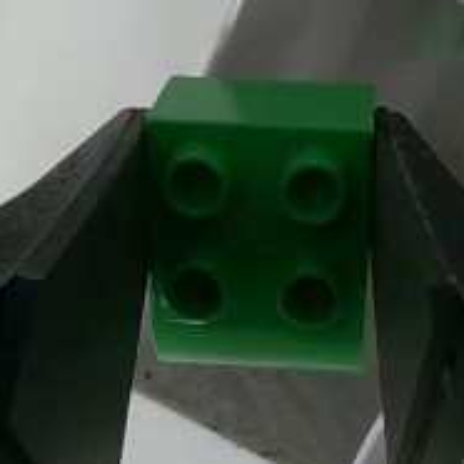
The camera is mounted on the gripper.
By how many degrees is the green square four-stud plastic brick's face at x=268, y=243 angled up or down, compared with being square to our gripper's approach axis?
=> Up by 40°.
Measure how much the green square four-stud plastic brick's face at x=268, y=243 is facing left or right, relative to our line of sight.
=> Left by 6°.
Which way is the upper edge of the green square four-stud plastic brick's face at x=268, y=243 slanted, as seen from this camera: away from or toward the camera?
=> Toward.
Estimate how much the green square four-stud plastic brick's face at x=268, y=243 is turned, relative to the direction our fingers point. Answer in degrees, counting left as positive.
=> 4
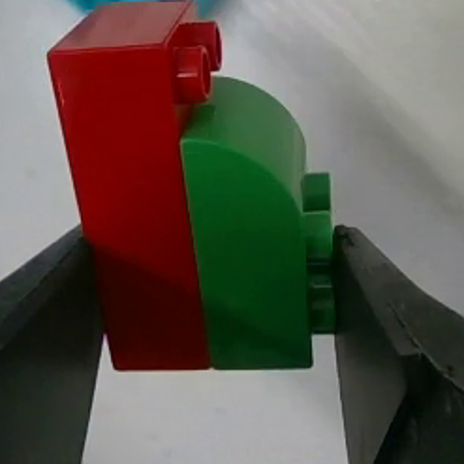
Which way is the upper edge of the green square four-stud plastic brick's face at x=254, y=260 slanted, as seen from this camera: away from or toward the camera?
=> Toward.
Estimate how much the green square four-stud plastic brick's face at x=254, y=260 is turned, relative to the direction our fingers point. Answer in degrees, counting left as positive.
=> 5
